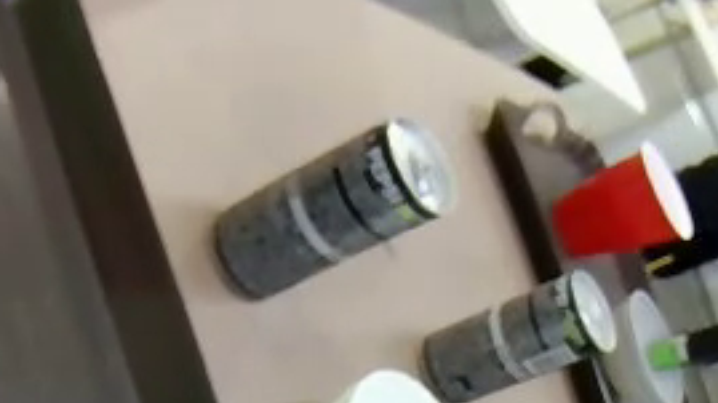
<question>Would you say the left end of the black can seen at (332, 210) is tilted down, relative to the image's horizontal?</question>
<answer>Yes</answer>
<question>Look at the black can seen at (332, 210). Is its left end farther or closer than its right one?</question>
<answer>Farther</answer>
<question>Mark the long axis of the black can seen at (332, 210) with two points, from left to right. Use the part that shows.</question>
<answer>(224, 268) and (442, 155)</answer>
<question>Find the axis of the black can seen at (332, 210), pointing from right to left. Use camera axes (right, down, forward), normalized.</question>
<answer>(-0.79, 0.42, 0.45)</answer>
